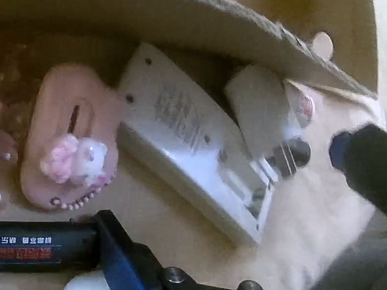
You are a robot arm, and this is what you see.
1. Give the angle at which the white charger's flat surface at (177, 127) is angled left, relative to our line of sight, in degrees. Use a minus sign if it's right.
-34
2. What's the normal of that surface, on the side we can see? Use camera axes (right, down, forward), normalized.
[0.61, -0.06, -0.79]
